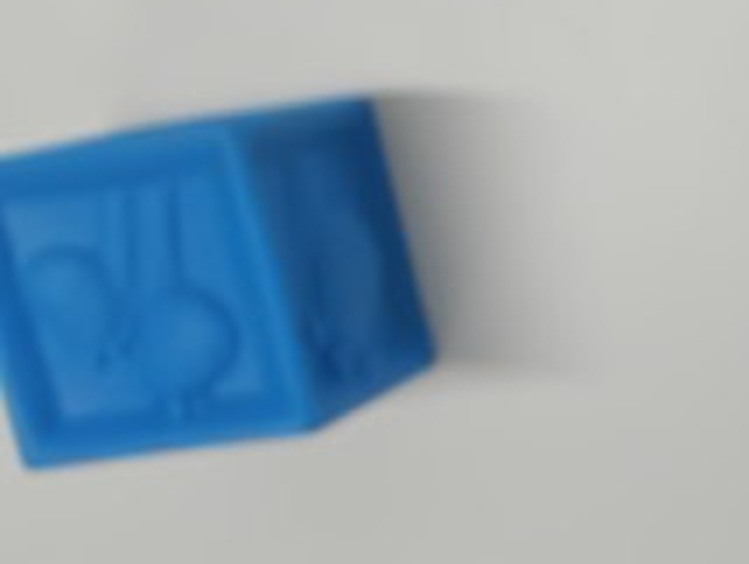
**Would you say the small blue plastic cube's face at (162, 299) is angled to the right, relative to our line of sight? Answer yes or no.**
No

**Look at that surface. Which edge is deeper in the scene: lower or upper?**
Lower

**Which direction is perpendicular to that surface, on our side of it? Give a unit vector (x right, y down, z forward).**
[-0.43, 0.18, -0.89]

